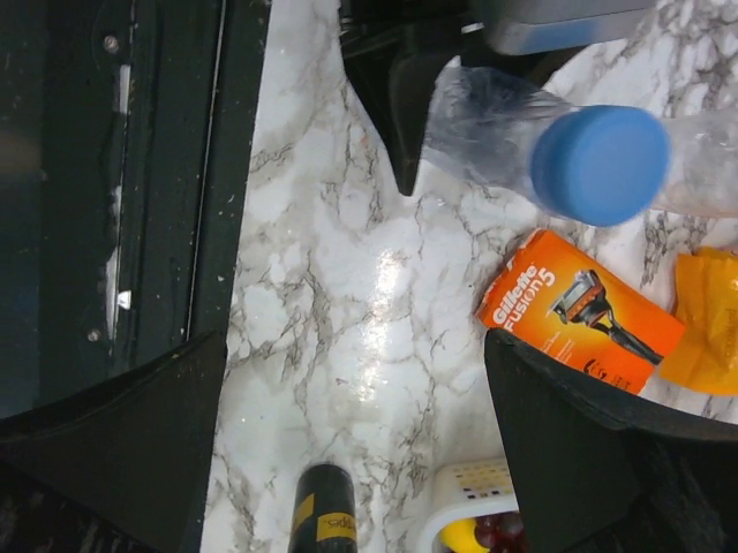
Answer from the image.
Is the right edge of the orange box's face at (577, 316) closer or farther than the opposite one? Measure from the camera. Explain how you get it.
Normal (right, down, forward): (0.09, 0.19, -0.98)
Result: farther

